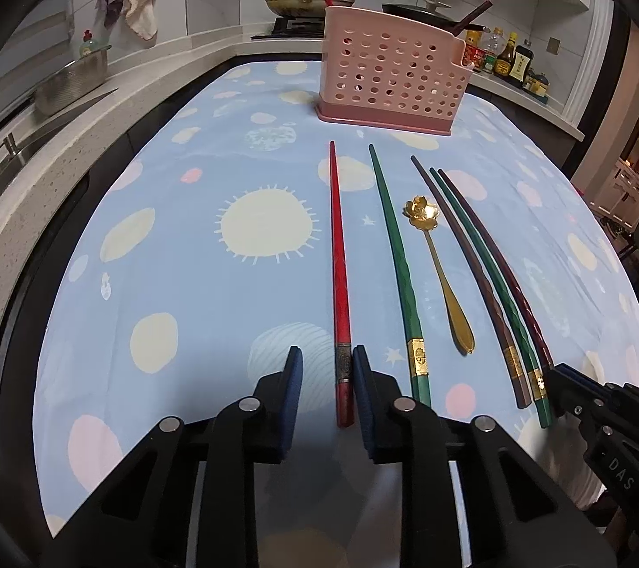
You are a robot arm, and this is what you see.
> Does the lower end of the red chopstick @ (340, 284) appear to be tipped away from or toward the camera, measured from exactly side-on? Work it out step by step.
Ends: lower (345, 427); upper (331, 141)
Axis, upper to lower (right, down, forward): (0.00, 0.84, -0.54)
Result: Toward the camera.
